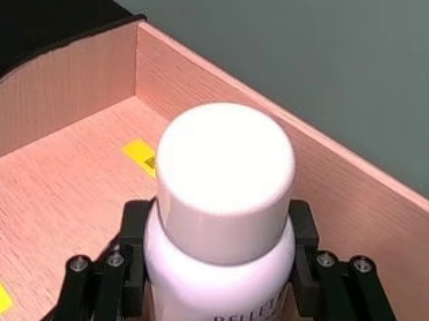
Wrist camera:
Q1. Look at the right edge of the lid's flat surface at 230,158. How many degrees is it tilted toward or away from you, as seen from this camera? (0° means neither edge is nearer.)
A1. Away by 1°

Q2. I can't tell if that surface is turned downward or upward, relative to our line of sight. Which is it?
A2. Up

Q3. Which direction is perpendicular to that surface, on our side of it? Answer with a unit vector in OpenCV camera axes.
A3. x=-0.01, y=-0.62, z=-0.78

